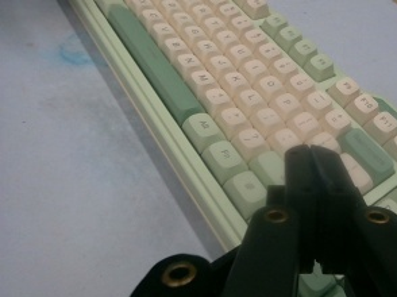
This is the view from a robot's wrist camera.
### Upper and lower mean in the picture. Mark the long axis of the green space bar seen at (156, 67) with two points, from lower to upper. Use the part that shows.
(193, 117) and (111, 5)

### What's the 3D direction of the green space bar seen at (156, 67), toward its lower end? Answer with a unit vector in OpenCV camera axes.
x=0.46, y=0.70, z=-0.55

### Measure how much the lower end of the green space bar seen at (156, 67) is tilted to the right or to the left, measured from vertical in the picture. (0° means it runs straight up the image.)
36 deg to the right.

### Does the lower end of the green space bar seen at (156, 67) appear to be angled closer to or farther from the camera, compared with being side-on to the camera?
Closer to the camera.

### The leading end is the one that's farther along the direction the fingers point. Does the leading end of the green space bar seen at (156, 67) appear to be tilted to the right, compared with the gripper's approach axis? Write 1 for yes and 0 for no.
0

